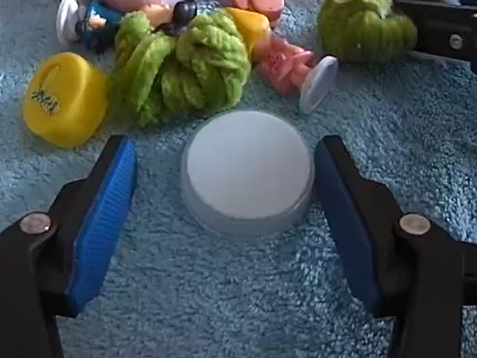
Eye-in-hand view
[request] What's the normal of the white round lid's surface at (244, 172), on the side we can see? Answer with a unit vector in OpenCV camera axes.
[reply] (0.06, -0.38, -0.92)
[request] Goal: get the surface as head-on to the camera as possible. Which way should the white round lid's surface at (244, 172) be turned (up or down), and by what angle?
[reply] turn it down by 24°
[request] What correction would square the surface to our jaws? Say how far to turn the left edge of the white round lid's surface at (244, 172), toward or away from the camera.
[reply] turn it away from the camera by 1°
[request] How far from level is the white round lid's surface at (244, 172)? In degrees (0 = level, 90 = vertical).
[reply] 4°
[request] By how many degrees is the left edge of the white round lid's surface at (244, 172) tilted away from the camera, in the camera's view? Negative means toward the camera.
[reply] -5
